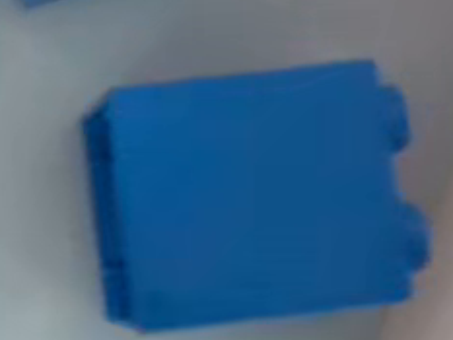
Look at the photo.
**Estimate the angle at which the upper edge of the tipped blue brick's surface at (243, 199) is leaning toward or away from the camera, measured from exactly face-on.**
2 degrees away

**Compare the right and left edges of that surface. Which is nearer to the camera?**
Left

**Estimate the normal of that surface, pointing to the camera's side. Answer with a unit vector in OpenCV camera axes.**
x=0.22, y=-0.06, z=-0.97

